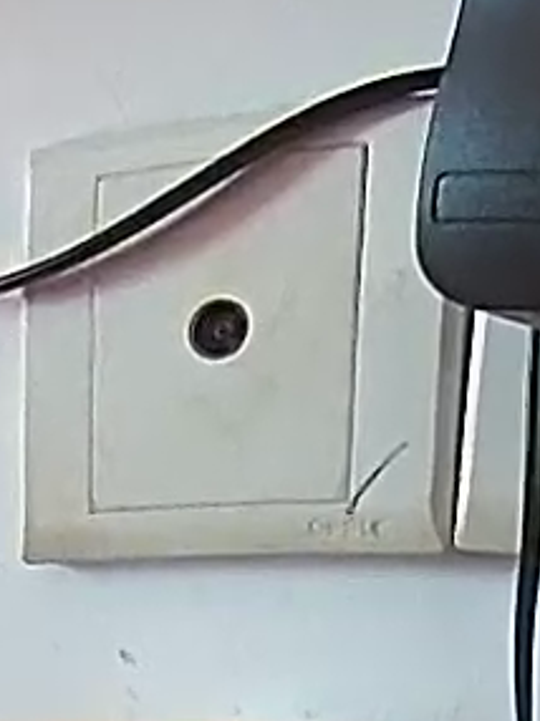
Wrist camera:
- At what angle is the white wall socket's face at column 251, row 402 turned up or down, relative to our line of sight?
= 0°
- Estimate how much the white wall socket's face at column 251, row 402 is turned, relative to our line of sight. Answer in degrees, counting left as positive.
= 28
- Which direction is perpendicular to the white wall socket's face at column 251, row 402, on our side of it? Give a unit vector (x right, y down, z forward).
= (-0.46, -0.03, -0.89)
